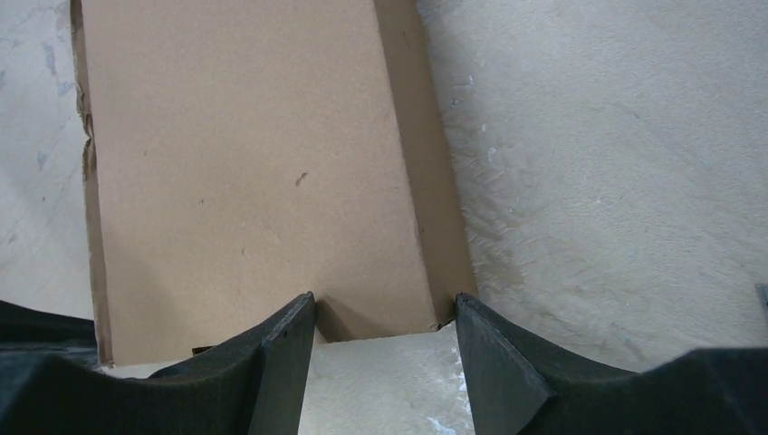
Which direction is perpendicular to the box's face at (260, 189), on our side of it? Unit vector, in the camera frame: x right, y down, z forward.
x=-0.45, y=-0.05, z=-0.89

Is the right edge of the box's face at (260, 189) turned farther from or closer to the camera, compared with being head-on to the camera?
closer

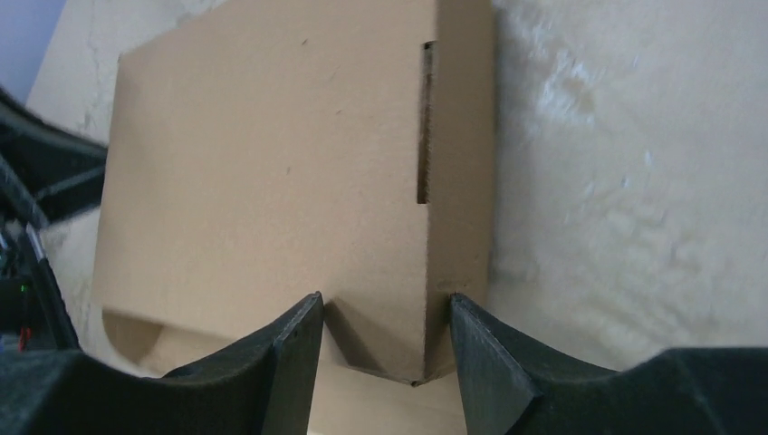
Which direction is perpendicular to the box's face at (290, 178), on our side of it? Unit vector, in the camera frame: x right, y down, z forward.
x=-0.54, y=-0.11, z=-0.83

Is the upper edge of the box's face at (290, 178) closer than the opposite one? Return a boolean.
false

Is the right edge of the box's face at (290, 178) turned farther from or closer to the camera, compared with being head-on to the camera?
closer

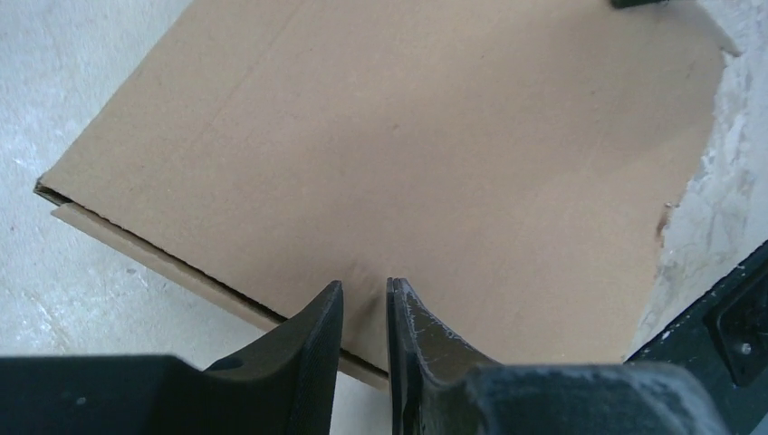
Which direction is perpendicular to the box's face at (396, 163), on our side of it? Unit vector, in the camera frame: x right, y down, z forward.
x=0.33, y=-0.07, z=-0.94

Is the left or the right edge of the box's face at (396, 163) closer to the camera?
left

